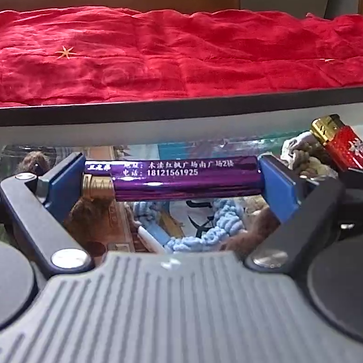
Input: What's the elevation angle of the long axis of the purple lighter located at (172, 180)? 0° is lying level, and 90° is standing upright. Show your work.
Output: Ends: right (262, 177); left (82, 179)
Axis, left to right (right, down, forward): x=1.00, y=-0.01, z=-0.02
Up: x=0.09, y=-0.62, z=-0.78
Result: 7 degrees
